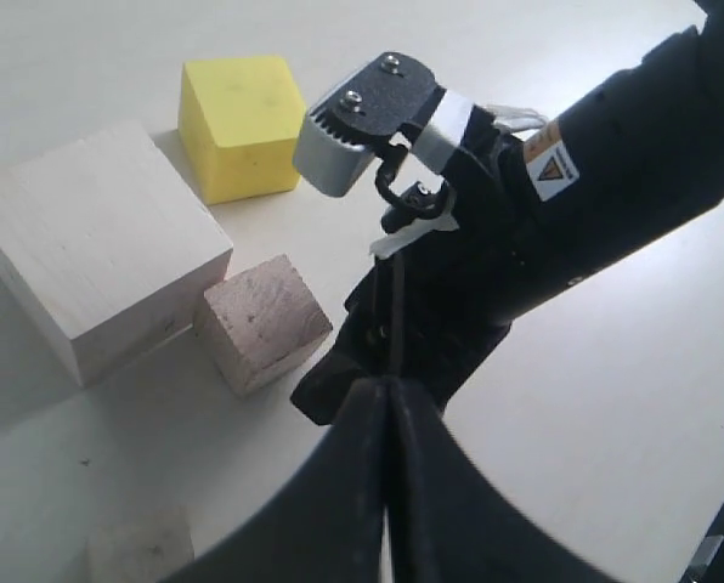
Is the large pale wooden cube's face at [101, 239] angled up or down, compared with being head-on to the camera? up
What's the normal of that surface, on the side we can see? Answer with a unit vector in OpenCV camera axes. (0.31, -0.38, -0.87)
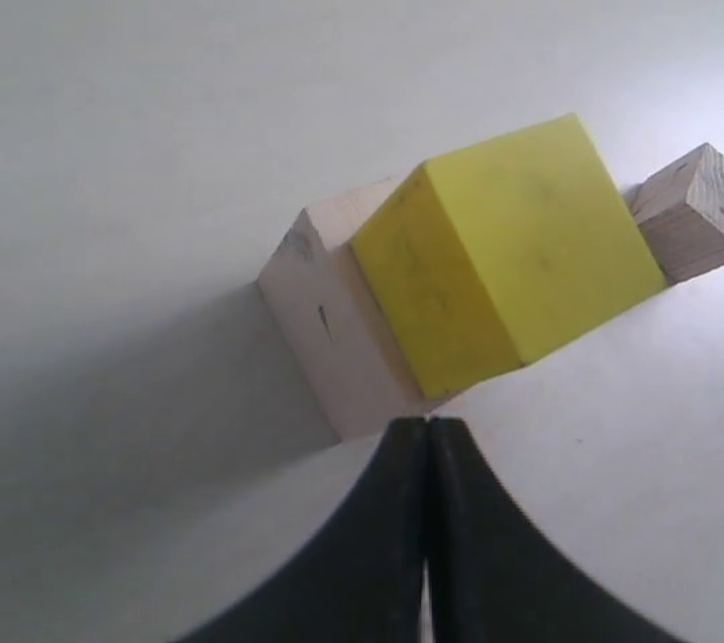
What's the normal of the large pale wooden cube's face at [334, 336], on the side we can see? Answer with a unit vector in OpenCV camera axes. (-0.81, 0.41, -0.42)
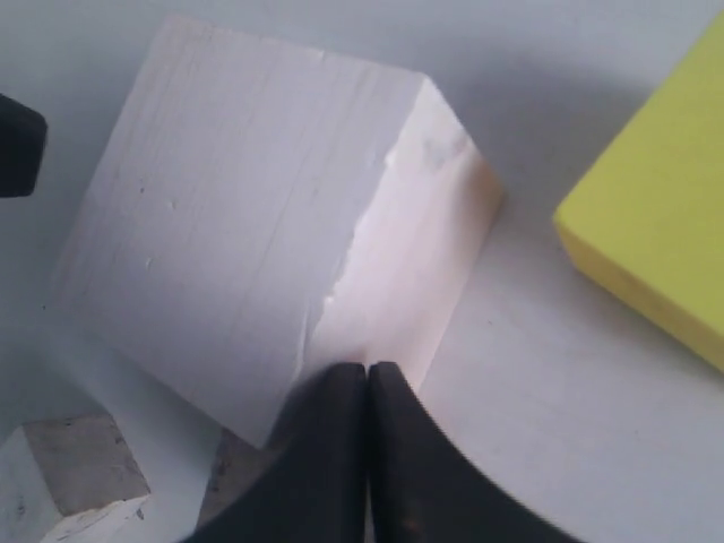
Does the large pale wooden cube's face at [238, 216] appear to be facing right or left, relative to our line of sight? left
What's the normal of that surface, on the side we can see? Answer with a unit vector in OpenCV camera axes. (-0.39, -0.14, -0.91)
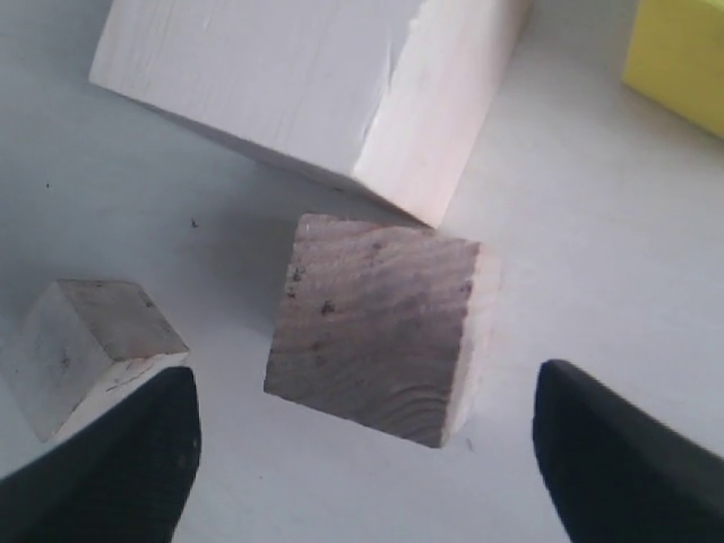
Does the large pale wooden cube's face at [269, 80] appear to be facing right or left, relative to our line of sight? left
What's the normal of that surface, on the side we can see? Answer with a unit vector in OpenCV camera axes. (-0.33, -0.04, -0.94)
